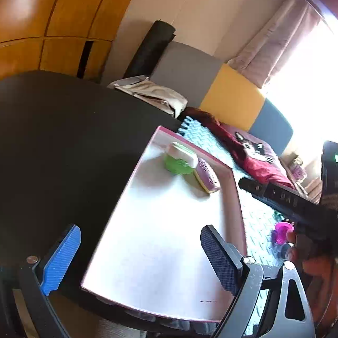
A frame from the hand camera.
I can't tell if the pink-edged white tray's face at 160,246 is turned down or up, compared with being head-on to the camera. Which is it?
Up.
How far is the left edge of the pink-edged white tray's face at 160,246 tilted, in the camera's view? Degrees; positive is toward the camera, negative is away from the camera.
28
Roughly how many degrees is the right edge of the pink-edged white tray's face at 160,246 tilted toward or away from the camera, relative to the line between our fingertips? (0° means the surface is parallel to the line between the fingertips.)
Away from the camera by 19°.
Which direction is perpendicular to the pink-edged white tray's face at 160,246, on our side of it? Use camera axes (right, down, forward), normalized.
(0.46, -0.67, -0.59)
